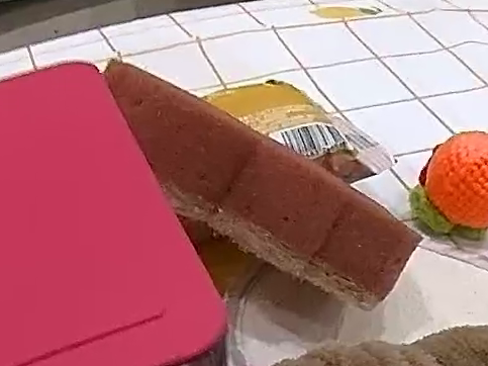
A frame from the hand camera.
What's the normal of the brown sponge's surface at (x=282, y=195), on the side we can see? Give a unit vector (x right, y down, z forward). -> [0.10, 0.13, -0.99]
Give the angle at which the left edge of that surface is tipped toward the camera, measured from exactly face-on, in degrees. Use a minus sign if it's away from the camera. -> 9
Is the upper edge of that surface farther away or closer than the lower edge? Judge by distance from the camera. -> closer
